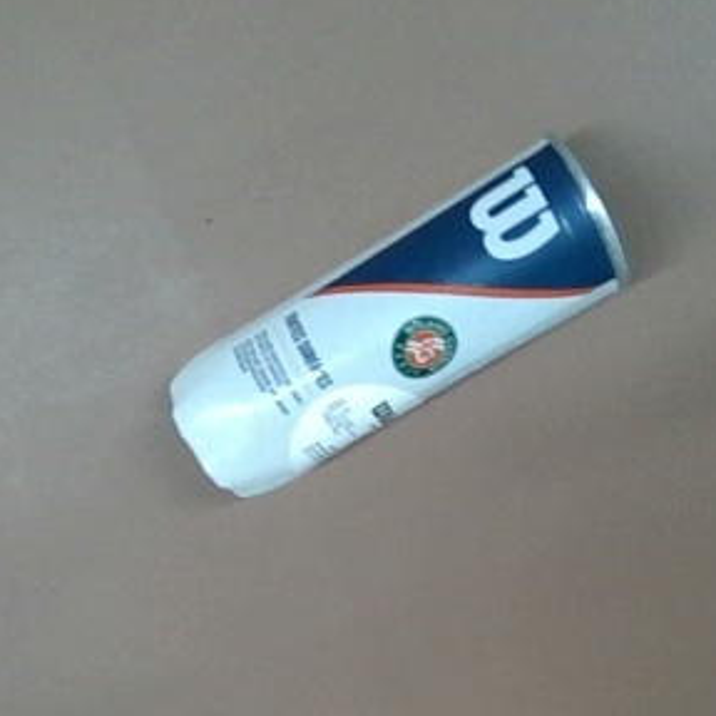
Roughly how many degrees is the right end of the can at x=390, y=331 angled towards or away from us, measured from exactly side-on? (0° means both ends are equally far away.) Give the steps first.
Ends: right x=600, y=199; left x=194, y=454
Axis, left to right (right, down, forward): (0.85, -0.52, -0.10)
Result: towards by 3 degrees
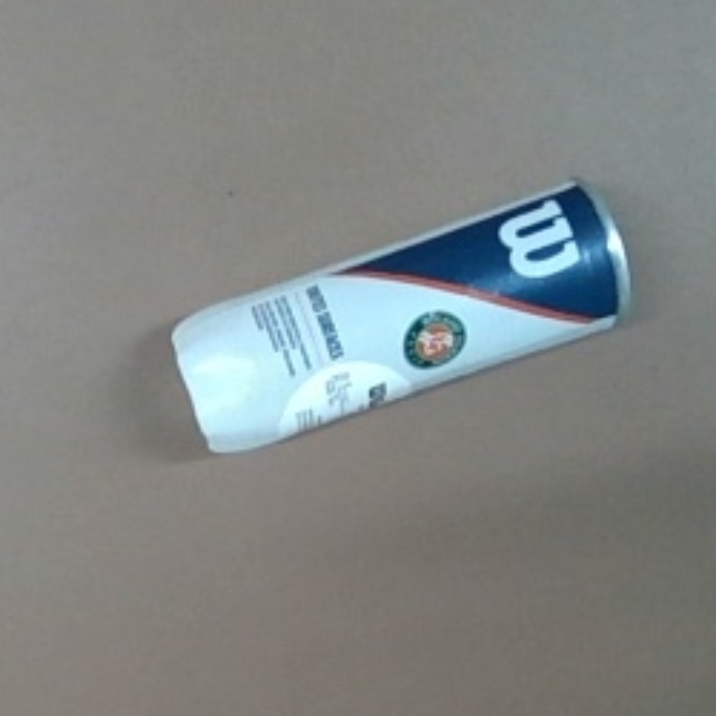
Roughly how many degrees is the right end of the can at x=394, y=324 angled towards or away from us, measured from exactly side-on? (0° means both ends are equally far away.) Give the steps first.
Ends: right x=621, y=244; left x=189, y=396
Axis, left to right (right, down, forward): (0.94, -0.32, 0.12)
Result: away by 9 degrees
